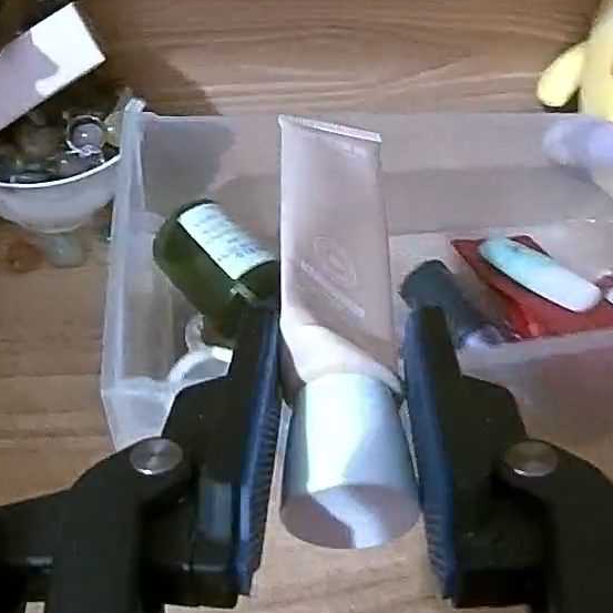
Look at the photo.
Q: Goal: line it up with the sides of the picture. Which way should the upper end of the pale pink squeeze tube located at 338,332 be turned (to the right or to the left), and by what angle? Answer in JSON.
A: {"turn": "right", "degrees": 3}
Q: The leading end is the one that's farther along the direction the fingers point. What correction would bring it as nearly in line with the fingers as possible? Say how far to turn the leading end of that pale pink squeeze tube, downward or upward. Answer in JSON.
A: {"turn": "down", "degrees": 14}
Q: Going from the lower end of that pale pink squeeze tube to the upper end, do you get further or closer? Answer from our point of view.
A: further
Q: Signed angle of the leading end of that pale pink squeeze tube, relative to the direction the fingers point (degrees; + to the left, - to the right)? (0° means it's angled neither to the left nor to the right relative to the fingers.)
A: 2
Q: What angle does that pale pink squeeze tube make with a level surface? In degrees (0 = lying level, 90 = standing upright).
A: 4 degrees
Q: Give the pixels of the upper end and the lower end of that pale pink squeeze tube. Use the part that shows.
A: 327,114 and 349,549
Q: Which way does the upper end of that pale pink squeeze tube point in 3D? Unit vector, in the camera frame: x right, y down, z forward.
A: [0.00, -0.66, 0.75]
